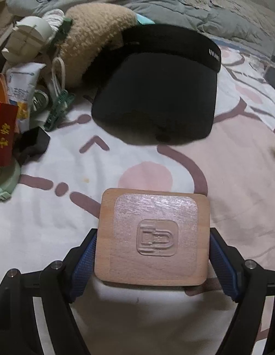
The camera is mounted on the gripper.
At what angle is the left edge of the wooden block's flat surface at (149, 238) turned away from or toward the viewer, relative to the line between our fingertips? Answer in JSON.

{"direction": "toward", "degrees": 2}

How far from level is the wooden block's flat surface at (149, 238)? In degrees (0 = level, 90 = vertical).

3 degrees

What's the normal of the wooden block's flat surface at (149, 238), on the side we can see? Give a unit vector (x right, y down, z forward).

x=-0.02, y=-0.44, z=-0.90

